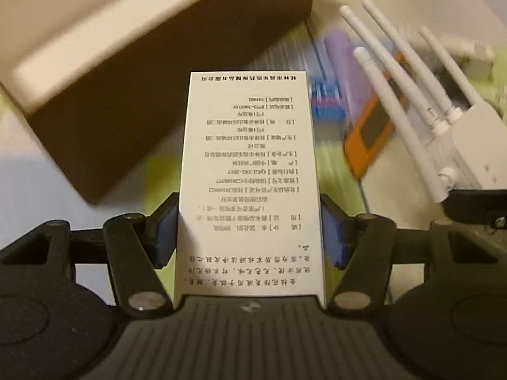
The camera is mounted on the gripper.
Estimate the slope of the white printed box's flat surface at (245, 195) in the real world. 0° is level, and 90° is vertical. 5 degrees
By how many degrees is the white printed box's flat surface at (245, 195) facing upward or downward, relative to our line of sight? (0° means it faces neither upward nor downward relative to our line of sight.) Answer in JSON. {"direction": "up", "degrees": 20}
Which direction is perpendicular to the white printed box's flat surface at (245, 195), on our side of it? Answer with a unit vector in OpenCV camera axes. (0.01, -0.36, -0.93)
